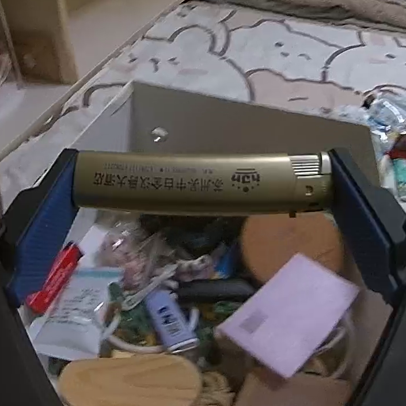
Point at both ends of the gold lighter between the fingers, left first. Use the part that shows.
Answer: (x=73, y=180) and (x=332, y=180)
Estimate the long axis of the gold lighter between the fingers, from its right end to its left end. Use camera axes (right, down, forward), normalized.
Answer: (-1.00, 0.00, 0.04)
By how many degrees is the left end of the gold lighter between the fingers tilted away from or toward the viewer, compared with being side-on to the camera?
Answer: away by 2 degrees
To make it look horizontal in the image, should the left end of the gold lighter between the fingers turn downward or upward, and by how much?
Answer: 0 degrees
